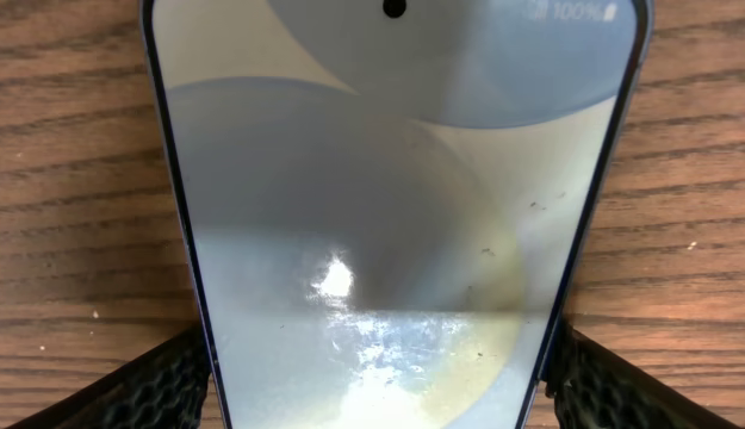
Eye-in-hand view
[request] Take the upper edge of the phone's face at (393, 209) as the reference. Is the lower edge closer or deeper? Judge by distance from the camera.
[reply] deeper
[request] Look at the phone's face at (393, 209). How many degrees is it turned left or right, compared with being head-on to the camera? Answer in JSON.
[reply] {"direction": "right", "degrees": 3}
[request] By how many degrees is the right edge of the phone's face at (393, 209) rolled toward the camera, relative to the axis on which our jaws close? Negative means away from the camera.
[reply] 1
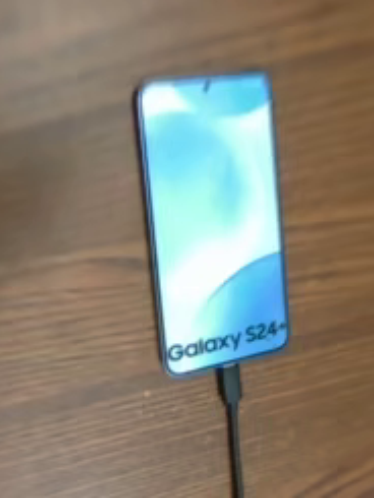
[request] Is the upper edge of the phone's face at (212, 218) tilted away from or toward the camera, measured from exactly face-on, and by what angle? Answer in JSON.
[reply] {"direction": "toward", "degrees": 11}
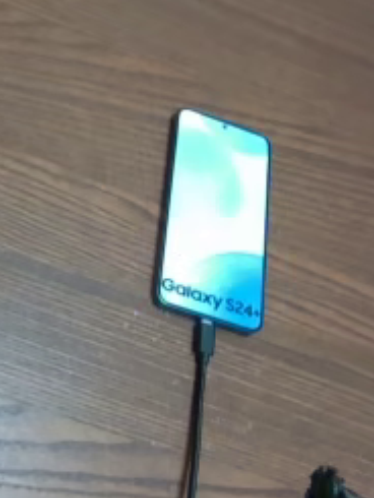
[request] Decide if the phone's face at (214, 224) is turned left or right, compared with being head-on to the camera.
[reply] right
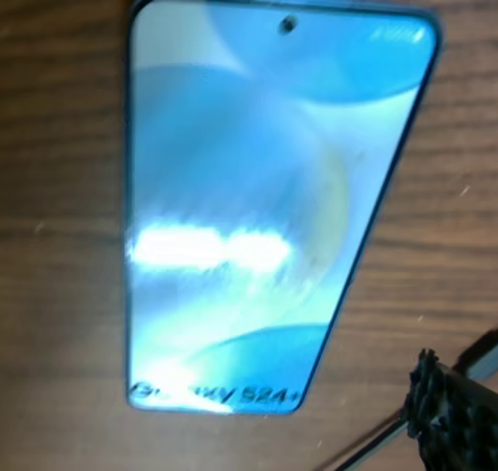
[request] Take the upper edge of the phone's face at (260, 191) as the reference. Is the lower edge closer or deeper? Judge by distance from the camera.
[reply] deeper
